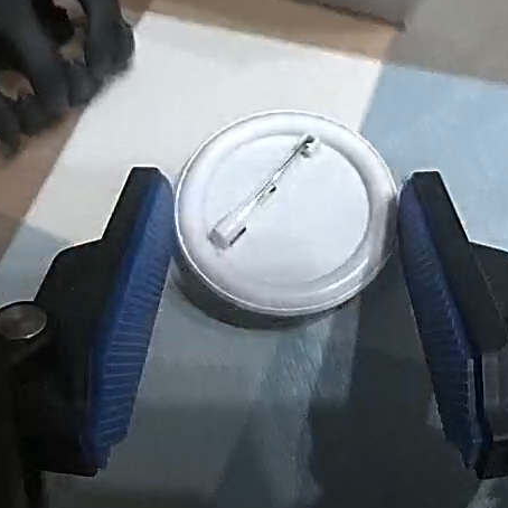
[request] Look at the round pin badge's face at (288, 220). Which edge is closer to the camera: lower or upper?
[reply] lower
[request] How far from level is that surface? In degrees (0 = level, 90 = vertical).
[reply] 11°
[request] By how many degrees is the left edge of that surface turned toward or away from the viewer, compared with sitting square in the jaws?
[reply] toward by 1°
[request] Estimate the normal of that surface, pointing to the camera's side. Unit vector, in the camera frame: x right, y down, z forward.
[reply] [-0.02, -0.27, -0.96]
